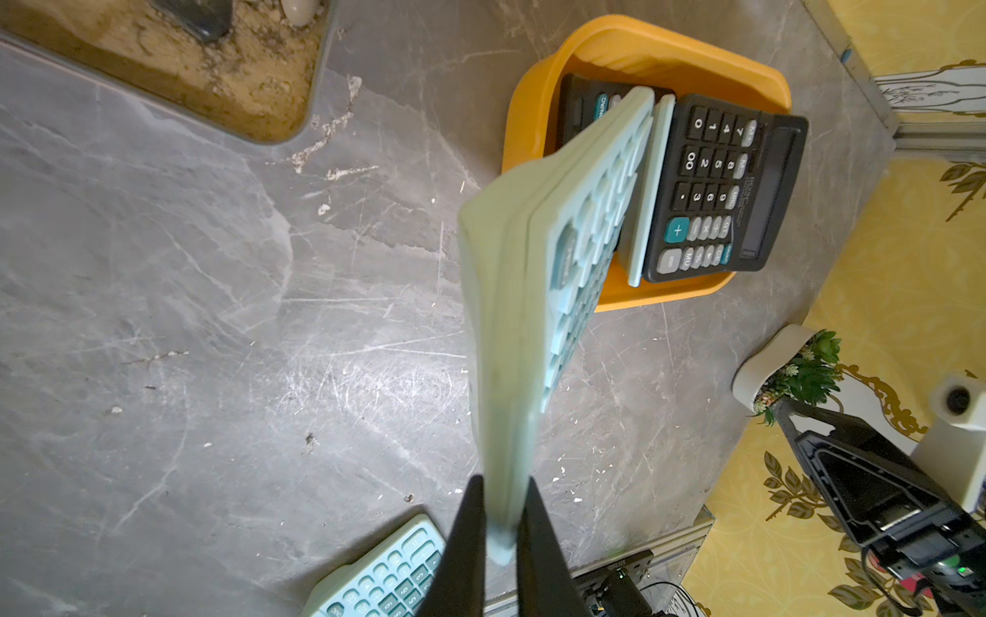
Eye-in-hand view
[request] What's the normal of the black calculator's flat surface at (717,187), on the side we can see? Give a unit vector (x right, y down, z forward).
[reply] x=0.49, y=0.33, z=-0.81
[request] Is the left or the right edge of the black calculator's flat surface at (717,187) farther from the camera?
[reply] right
